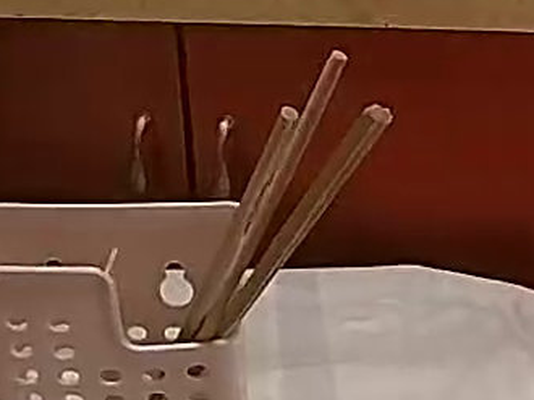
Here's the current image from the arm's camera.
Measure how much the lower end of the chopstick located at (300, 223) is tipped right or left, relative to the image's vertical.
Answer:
36° left
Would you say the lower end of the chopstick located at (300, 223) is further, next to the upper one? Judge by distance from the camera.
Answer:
Yes
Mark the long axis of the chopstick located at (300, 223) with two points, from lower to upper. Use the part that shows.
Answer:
(213, 339) and (385, 106)
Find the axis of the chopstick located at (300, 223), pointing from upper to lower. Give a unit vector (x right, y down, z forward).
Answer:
[-0.46, 0.66, 0.59]
